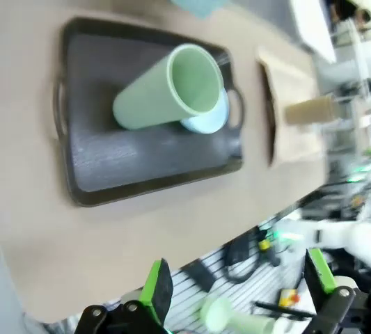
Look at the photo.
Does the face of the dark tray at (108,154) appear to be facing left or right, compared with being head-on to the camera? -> right
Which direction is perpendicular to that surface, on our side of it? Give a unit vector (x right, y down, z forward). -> x=0.65, y=-0.04, z=-0.76
